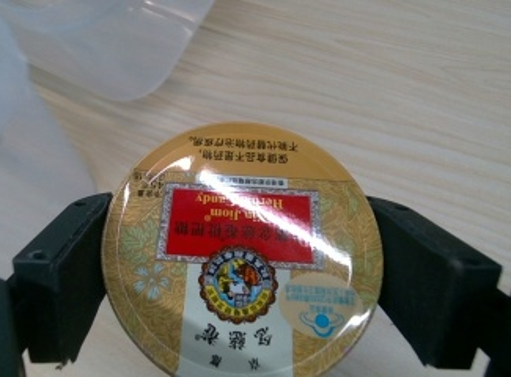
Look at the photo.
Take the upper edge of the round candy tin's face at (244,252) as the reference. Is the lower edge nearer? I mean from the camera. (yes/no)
yes
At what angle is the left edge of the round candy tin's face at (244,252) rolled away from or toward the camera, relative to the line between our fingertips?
2° away from the camera
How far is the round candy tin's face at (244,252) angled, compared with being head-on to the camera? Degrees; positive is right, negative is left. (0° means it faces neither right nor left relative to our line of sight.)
5
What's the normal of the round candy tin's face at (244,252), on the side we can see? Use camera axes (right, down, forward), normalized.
(0.12, -0.37, -0.92)
